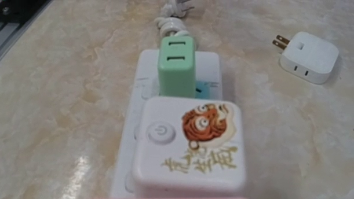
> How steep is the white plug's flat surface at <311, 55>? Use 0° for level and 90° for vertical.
1 degree.
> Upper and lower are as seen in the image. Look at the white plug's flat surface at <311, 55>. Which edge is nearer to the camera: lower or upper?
The lower edge.
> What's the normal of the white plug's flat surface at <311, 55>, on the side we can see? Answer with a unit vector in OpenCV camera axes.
[-0.02, -0.67, -0.74]
